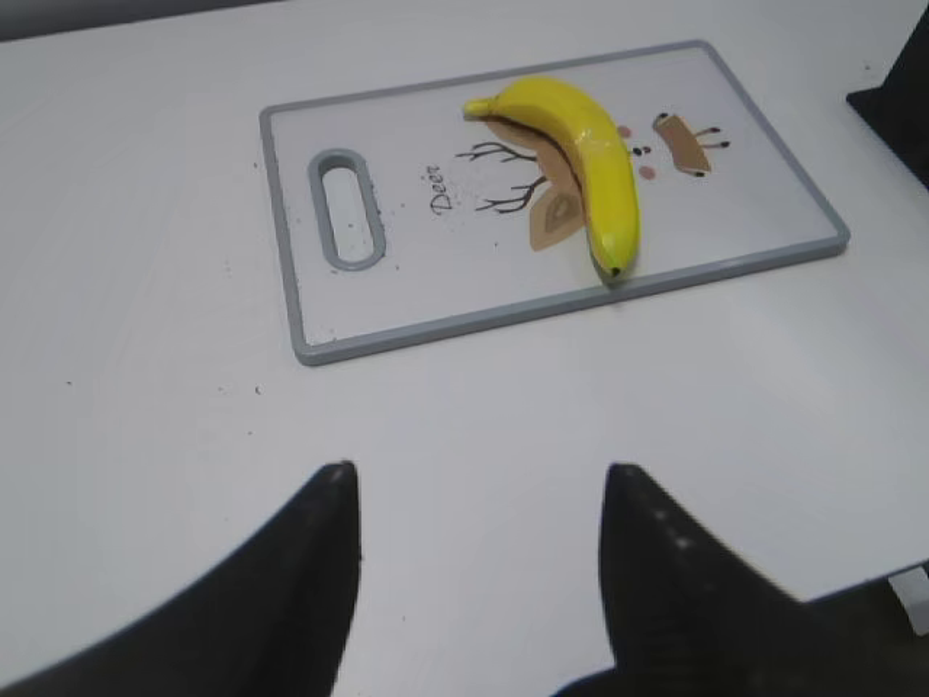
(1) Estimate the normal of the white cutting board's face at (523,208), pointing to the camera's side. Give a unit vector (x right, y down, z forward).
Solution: (0.00, -0.53, -0.85)
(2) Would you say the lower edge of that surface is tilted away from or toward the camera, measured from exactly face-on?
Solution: Toward the camera
